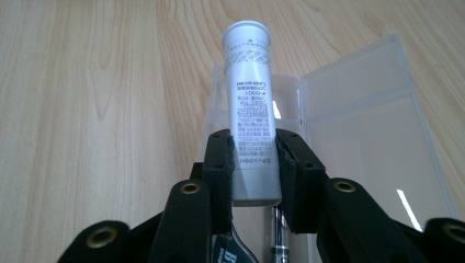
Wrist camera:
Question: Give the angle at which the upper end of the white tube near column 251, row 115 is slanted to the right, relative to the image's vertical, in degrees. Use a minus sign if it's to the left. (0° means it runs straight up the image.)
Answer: -5

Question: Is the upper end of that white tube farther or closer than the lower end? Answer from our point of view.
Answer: farther

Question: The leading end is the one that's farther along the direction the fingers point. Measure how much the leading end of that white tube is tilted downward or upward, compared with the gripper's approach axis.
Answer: 67 degrees up

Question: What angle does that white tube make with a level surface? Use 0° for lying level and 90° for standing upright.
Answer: 19 degrees

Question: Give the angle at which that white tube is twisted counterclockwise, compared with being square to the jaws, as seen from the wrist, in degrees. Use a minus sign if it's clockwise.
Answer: 6

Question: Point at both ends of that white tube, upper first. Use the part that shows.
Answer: column 242, row 21 and column 260, row 205

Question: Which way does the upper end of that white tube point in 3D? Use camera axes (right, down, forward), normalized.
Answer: [-0.08, -0.99, 0.10]

